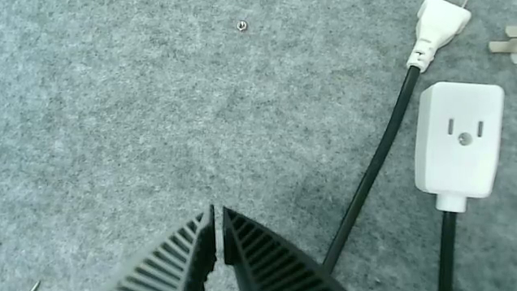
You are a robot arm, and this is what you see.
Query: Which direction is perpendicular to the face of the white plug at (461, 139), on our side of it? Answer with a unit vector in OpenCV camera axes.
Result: [-0.10, -0.02, -0.99]
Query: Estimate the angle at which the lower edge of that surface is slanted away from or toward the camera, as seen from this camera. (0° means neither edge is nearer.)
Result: toward the camera by 2°
